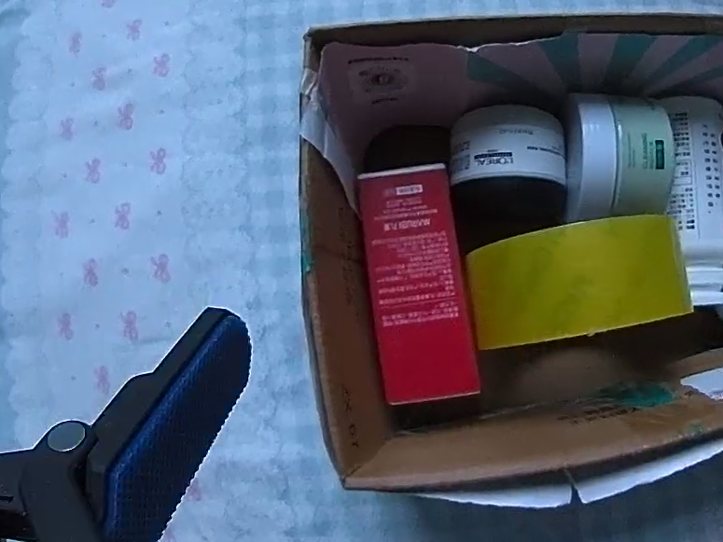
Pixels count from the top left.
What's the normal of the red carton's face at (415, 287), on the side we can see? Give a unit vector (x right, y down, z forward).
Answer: [-0.20, -0.10, -0.97]
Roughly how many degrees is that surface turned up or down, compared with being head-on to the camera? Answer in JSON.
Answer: {"direction": "up", "degrees": 4}
